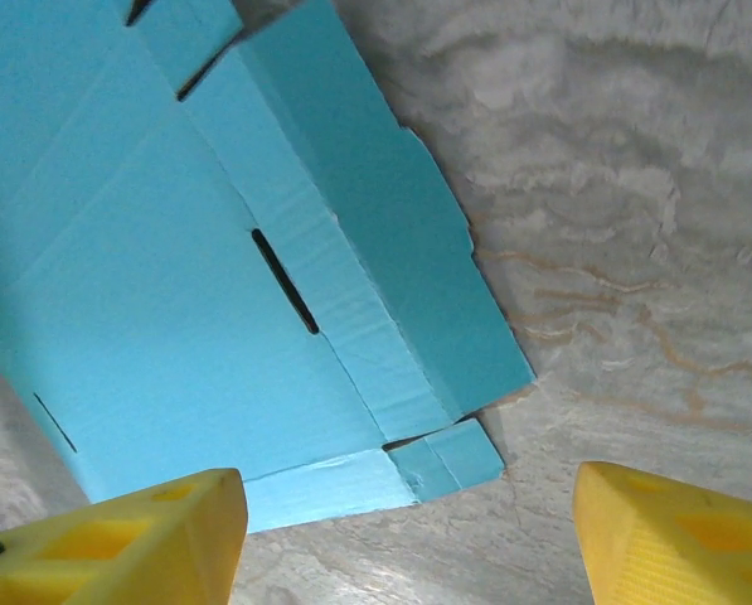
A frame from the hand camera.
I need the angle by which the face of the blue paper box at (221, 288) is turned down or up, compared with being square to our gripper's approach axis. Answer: Up by 3°
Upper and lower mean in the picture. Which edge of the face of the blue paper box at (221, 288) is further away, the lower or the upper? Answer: Lower
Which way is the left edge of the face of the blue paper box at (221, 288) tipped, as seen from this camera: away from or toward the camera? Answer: Away
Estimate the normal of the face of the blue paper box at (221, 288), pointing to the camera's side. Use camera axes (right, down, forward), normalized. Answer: [-0.46, 0.36, -0.81]
